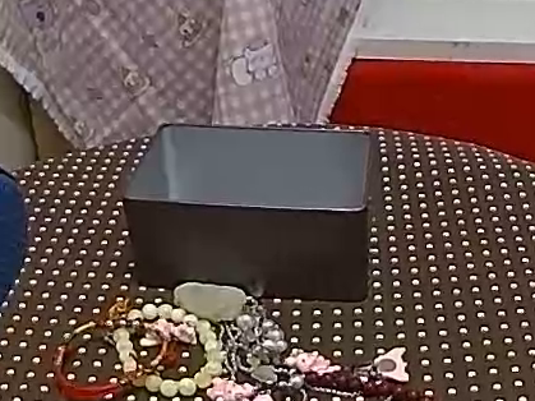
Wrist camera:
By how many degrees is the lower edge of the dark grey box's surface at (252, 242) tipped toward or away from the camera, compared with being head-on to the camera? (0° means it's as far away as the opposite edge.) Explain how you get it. Normal (right, down, forward): (-0.15, 0.56, -0.82)
Result: 37° away from the camera
